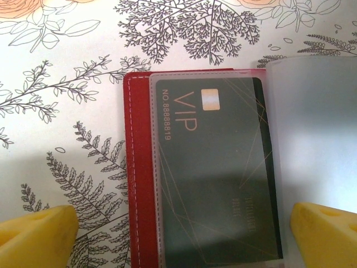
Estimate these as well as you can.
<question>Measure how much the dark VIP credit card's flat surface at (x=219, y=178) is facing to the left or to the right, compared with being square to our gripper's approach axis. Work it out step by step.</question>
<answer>Normal (right, down, forward): x=0.05, y=-0.23, z=-0.97
Fingers: x=0.01, y=-0.43, z=0.90
Result: 6° to the right</answer>
